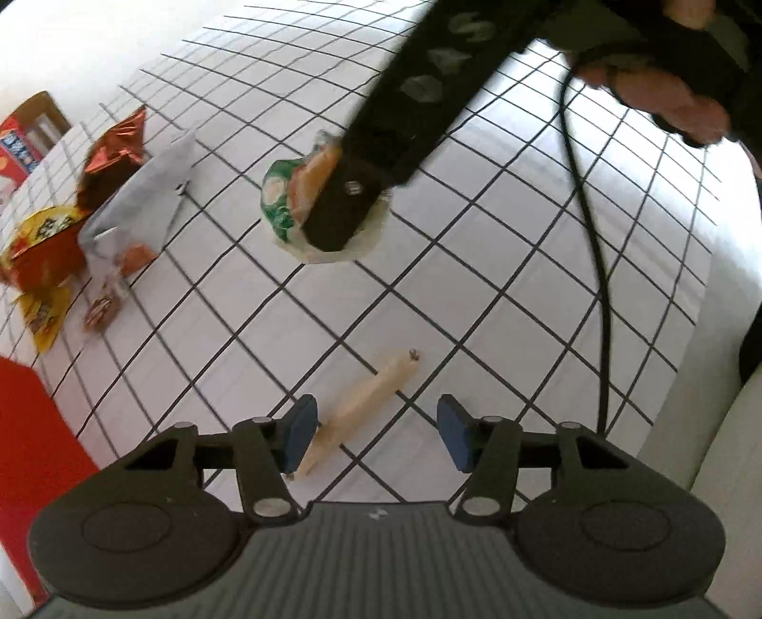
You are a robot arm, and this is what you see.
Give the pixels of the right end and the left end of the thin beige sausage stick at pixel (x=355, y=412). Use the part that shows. (x=416, y=350) and (x=292, y=473)
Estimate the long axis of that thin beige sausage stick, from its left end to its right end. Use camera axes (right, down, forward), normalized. (0.69, -0.68, 0.23)
